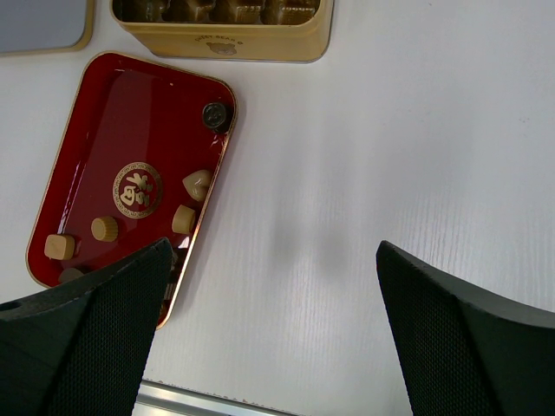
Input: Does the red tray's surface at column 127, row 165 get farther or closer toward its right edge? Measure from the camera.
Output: closer
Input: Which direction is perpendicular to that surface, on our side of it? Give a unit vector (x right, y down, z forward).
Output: [-0.21, -0.04, -0.98]
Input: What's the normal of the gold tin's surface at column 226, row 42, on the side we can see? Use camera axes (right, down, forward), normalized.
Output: [-0.14, 0.99, -0.02]
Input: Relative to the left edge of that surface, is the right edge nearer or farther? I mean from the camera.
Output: nearer
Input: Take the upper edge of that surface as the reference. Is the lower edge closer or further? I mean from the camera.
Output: further
